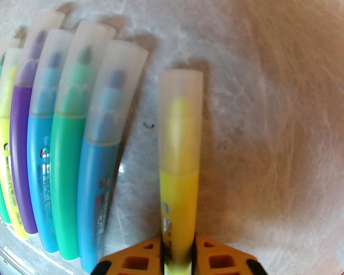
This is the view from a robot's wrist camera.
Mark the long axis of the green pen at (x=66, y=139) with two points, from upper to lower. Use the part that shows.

(x=96, y=22) and (x=71, y=260)

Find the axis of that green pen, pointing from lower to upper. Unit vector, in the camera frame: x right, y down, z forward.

(0.28, -0.94, -0.19)

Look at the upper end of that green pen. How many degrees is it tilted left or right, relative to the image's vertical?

6 degrees right

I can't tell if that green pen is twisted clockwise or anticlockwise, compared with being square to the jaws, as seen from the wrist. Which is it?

clockwise

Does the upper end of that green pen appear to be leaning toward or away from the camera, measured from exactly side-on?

toward

